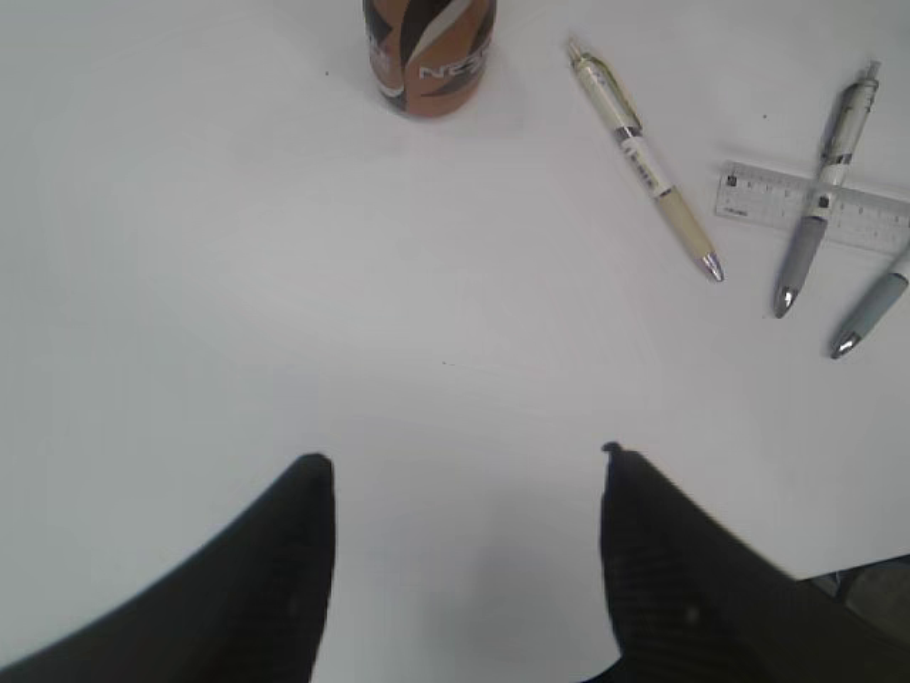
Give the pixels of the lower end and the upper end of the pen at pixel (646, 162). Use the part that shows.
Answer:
(718, 282) and (573, 39)
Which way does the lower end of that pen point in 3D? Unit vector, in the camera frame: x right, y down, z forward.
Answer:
[0.50, 0.86, 0.00]
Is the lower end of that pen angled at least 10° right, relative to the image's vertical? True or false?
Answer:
True
